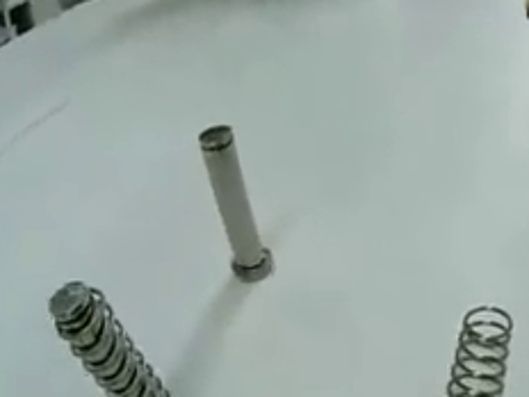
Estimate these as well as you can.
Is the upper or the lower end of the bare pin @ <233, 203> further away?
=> lower
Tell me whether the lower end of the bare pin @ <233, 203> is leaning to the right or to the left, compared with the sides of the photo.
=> right
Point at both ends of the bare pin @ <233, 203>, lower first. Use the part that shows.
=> <257, 279> and <213, 126>
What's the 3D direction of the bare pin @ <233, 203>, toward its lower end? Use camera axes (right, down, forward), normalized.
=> [0.20, 0.79, 0.58]
